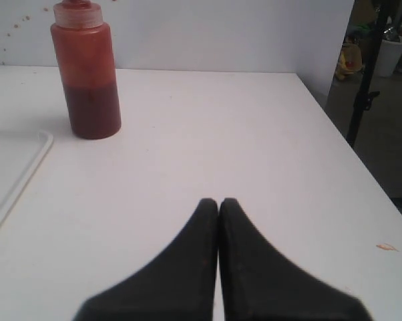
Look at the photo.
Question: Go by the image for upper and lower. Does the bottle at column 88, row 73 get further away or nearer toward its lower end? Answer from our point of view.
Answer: Further away

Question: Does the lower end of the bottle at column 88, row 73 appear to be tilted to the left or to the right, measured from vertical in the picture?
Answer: To the right

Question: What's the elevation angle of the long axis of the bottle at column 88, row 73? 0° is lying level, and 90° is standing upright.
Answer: 88 deg

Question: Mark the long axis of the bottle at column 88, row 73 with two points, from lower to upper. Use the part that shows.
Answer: column 100, row 138 and column 74, row 0

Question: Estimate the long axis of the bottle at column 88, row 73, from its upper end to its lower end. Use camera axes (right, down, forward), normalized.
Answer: [-0.01, 0.82, 0.58]

